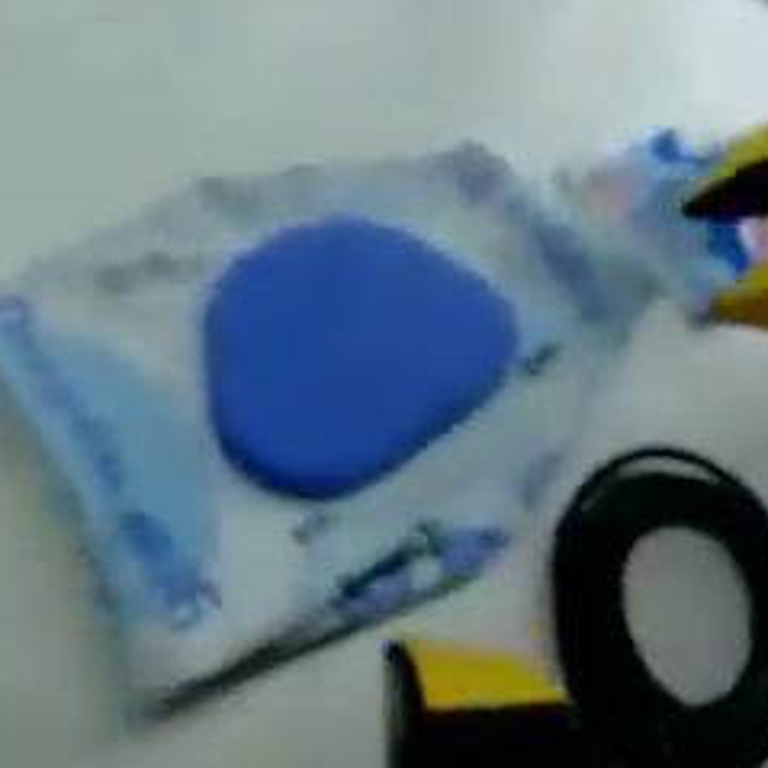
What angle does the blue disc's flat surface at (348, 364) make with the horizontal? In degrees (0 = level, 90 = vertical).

4 degrees.

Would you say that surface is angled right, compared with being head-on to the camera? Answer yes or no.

Yes.

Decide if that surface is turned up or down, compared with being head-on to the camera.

Up.

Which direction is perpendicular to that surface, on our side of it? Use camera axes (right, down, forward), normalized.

(0.42, -0.50, -0.76)

